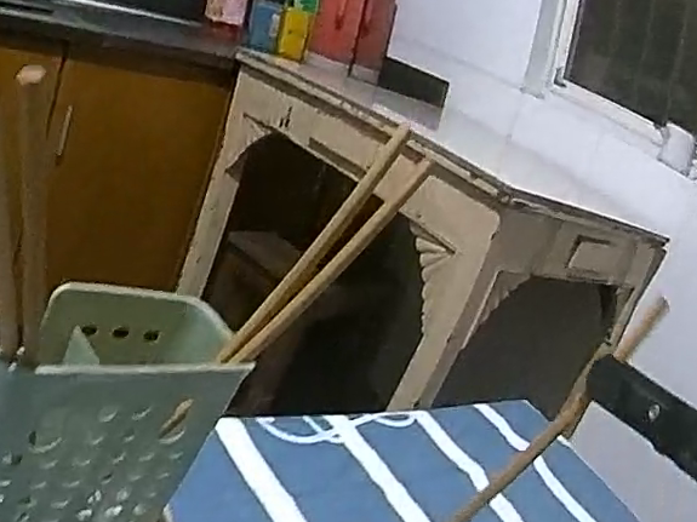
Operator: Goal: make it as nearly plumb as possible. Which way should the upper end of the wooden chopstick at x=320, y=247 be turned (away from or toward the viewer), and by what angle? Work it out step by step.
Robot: Ends: upper x=409, y=125; lower x=220, y=363
Axis, lower to upper (right, down, forward): (0.66, -0.75, 0.02)
Up: (0.40, -0.88, -0.26)
Result: Turn it toward the viewer by 16 degrees
